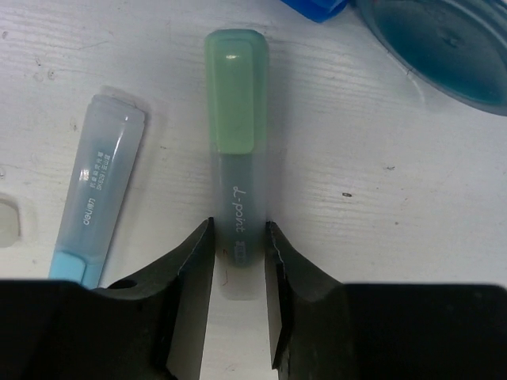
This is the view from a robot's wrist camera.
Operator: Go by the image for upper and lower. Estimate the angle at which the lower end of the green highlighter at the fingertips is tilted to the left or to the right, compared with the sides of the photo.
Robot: 2 degrees to the right
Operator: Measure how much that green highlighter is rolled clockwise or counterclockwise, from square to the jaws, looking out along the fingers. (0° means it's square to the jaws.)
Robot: 1 degree counterclockwise
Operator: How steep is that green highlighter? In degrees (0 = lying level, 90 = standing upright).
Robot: 4 degrees
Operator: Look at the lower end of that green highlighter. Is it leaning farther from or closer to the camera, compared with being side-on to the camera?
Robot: farther from the camera
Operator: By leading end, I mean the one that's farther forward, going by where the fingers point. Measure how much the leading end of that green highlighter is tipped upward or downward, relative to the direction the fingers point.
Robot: 63 degrees upward
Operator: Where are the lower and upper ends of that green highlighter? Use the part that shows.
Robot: (243, 266) and (236, 29)
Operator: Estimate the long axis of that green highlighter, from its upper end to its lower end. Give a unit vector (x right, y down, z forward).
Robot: x=0.01, y=0.92, z=0.38
